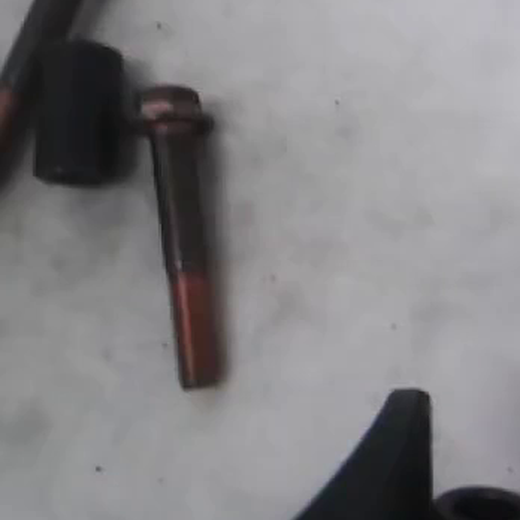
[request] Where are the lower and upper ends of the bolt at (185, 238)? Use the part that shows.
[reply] (202, 387) and (166, 85)
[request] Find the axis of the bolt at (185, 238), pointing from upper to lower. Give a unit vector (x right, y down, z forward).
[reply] (0.13, 0.98, -0.15)
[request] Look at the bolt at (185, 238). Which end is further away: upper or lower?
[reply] Upper
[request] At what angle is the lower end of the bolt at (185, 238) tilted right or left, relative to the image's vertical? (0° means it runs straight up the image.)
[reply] Right by 7 deg
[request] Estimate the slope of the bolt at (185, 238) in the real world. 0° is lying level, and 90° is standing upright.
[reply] 2 deg
